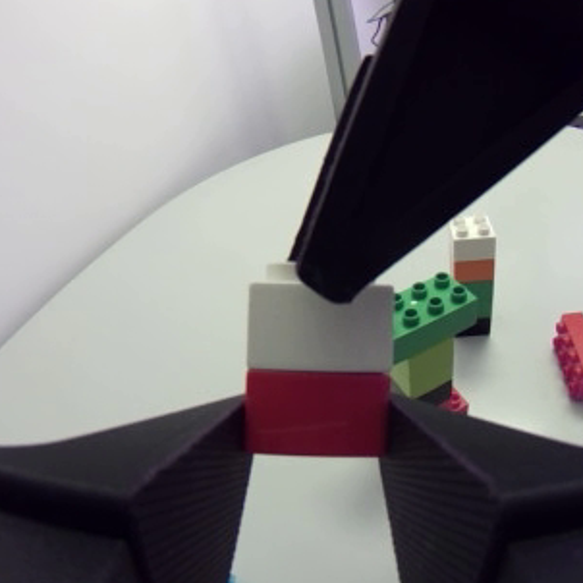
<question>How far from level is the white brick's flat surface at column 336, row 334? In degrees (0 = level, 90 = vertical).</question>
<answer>45°</answer>
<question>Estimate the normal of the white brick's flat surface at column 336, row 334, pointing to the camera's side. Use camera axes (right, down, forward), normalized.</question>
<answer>(0.02, -0.17, -0.98)</answer>
